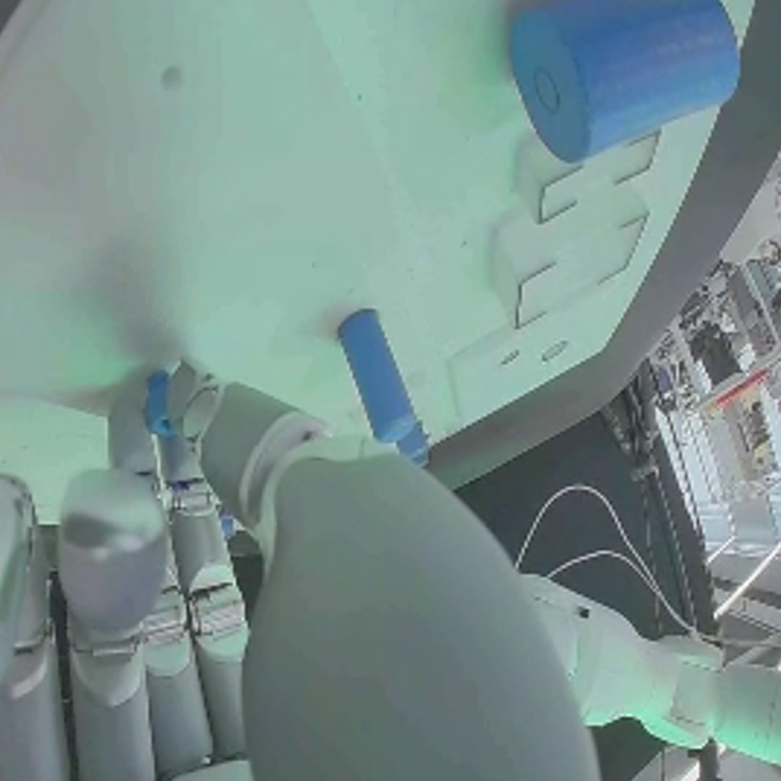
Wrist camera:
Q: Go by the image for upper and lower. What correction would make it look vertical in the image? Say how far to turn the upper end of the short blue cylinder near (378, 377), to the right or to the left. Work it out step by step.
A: Ends: upper (353, 316); lower (401, 439)
Result: Turn it 21° to the right.
